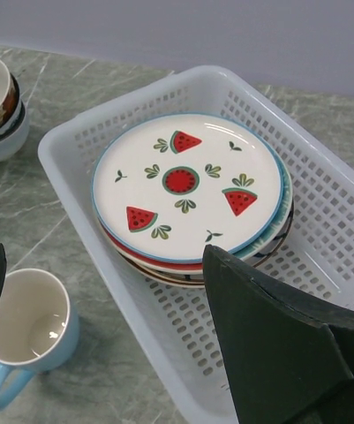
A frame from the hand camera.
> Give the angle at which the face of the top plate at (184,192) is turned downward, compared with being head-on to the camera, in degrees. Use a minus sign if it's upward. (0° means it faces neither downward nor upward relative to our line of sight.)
-36
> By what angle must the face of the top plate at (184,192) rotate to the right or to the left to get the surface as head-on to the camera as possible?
turn it right by 1 degree
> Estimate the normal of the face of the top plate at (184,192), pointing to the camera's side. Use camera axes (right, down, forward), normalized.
(-0.02, -0.54, -0.84)
